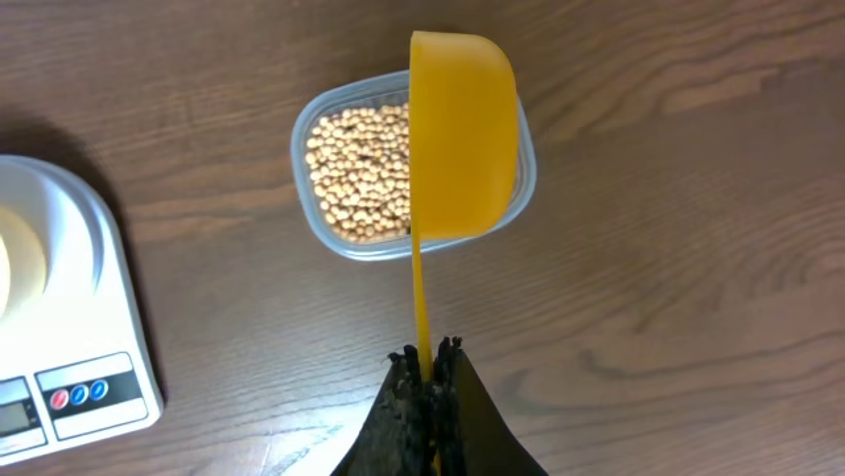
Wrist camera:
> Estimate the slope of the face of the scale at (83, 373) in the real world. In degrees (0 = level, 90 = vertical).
7 degrees
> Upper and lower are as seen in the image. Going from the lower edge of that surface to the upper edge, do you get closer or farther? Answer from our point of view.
closer
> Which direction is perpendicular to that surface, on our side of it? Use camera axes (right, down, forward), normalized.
[0.12, 0.09, -0.99]
